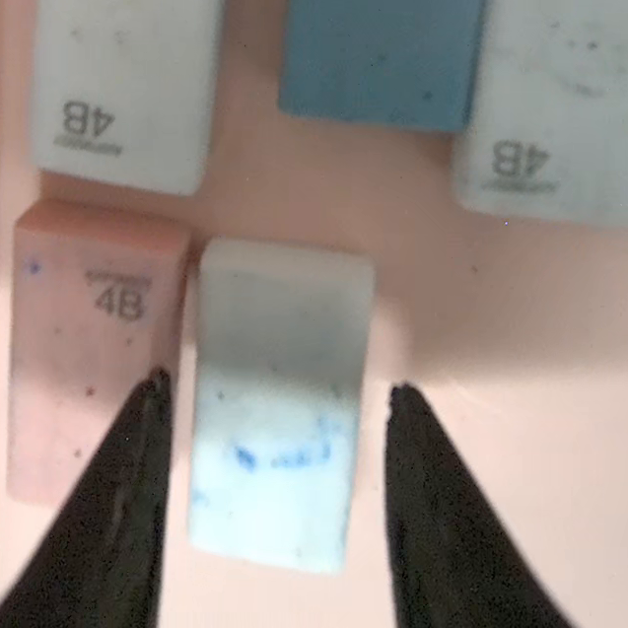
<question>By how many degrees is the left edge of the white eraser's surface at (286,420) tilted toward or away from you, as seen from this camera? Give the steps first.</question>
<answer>Normal (right, down, forward): [-0.01, 0.52, -0.85]
Result: 3° away from me</answer>
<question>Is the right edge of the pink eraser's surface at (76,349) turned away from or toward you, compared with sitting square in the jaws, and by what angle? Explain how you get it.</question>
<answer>Normal (right, down, forward): [-0.04, 0.54, -0.84]
Line between the fingertips: [1.00, 0.00, 0.03]
Result: 4° toward me</answer>
